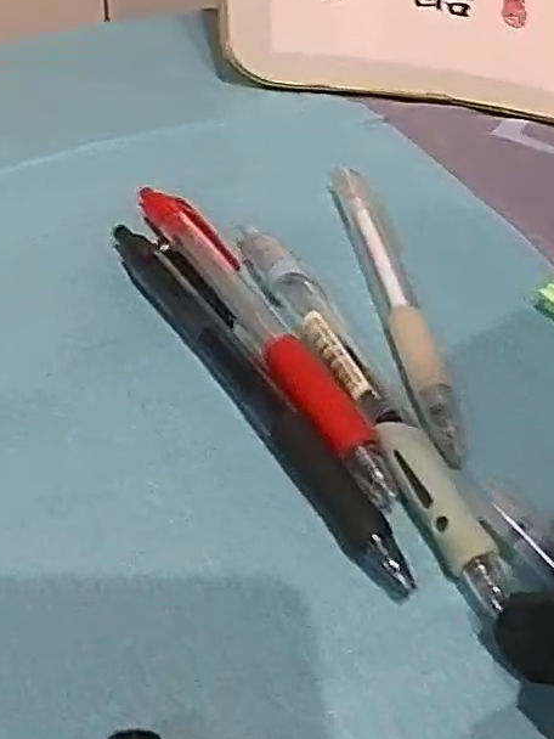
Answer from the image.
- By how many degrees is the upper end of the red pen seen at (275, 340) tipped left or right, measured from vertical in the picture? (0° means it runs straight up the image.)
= 38° left
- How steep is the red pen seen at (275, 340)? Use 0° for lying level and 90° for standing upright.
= 2°
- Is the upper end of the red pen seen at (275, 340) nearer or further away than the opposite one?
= Further away
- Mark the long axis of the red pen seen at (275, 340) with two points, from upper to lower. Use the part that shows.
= (146, 186) and (394, 504)
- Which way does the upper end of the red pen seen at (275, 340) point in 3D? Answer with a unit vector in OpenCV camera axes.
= [-0.44, -0.62, 0.65]
